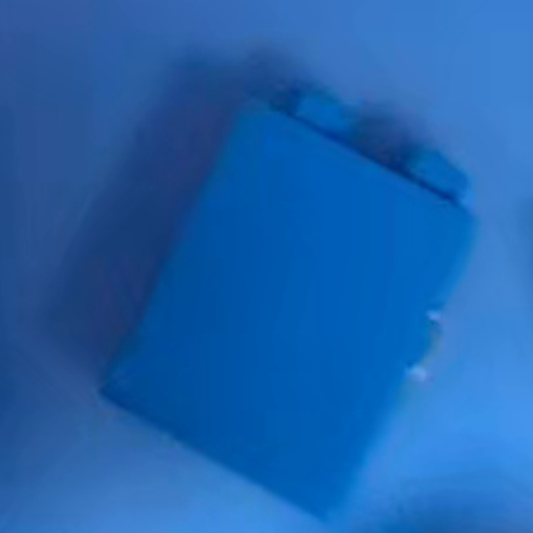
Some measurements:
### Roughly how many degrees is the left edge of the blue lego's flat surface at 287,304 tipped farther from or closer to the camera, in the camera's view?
4° farther.

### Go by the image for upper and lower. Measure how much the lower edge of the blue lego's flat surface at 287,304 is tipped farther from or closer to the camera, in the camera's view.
5° closer.

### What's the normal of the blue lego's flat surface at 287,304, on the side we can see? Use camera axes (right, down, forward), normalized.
[-0.08, -0.11, -0.99]

